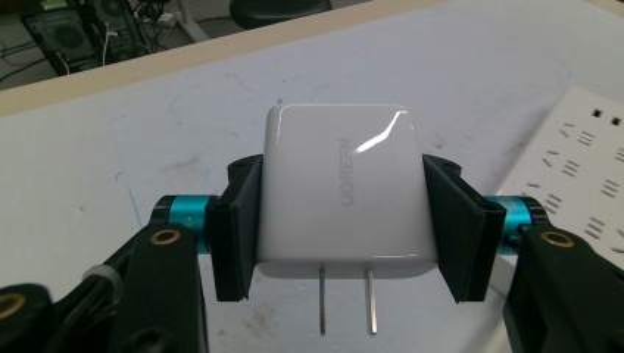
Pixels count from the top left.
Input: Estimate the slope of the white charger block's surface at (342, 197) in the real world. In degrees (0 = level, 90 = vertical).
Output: 13 degrees.
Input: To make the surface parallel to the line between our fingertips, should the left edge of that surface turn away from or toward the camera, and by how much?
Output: 0 degrees.
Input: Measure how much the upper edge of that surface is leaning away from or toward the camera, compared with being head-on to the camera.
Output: Away by 23 degrees.
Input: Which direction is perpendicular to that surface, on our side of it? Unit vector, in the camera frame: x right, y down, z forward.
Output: [-0.01, -0.45, -0.89]
